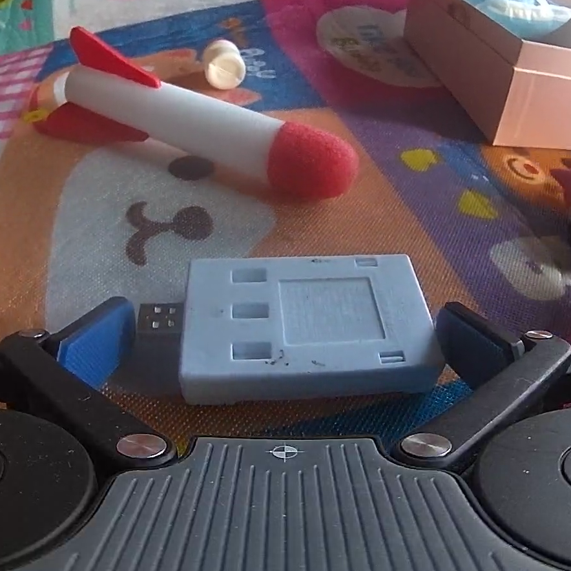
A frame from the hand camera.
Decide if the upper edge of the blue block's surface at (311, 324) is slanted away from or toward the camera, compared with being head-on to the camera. away from the camera
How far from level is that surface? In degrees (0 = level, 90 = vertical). 2°
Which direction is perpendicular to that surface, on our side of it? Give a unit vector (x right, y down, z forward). x=0.04, y=-0.67, z=-0.74
